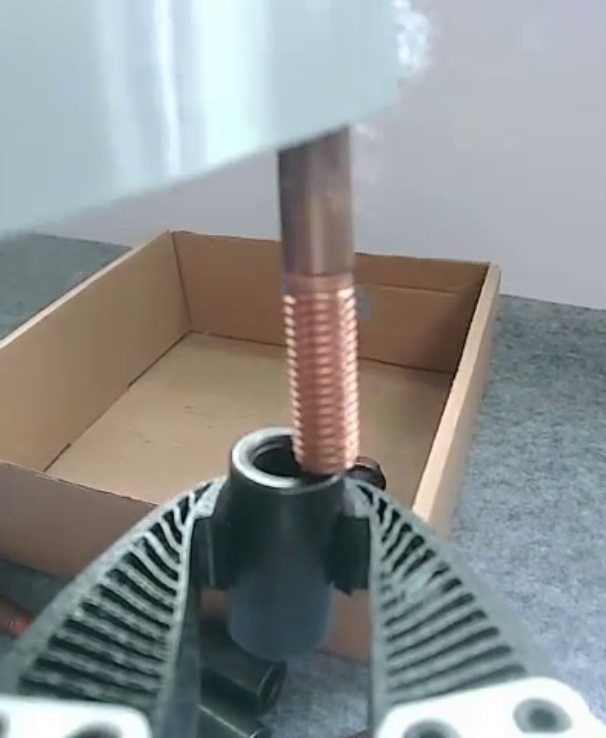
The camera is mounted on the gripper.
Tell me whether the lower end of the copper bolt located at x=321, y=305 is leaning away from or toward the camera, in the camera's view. Away from the camera.
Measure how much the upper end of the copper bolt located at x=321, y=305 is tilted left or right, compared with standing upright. 0 degrees.
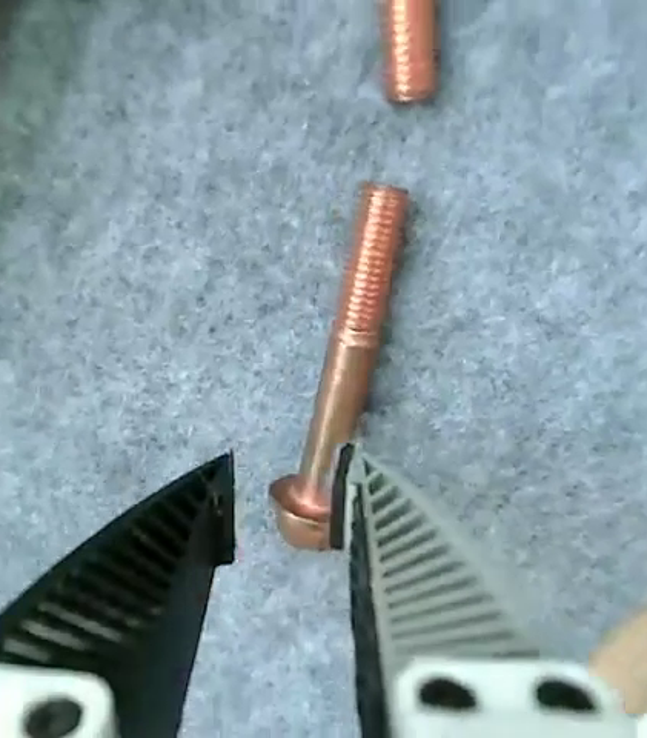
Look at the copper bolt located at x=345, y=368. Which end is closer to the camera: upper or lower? The upper end.
